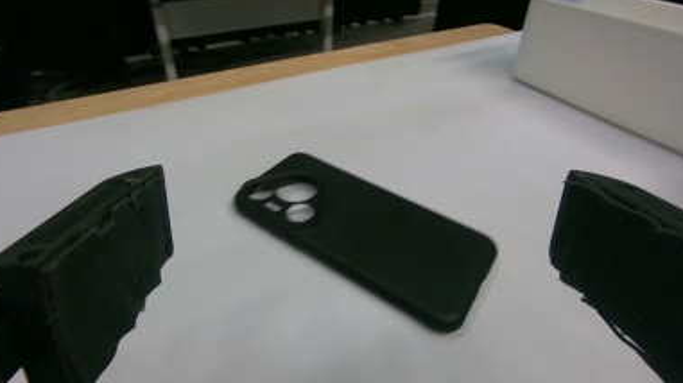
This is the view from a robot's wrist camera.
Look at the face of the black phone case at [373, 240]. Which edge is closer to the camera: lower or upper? lower
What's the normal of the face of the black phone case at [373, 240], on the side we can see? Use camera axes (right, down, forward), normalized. x=0.06, y=-0.75, z=-0.66
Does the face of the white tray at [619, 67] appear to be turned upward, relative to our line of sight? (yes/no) no
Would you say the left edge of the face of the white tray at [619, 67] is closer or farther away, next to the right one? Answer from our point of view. farther away
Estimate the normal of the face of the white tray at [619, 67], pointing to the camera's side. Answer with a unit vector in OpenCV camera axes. x=-0.84, y=0.38, z=-0.40
